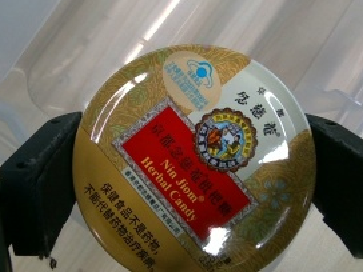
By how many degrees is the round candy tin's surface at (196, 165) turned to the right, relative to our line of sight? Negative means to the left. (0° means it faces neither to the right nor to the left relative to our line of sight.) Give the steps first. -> Normal (right, down, forward): (0.05, 0.04, -1.00)
Result: 6
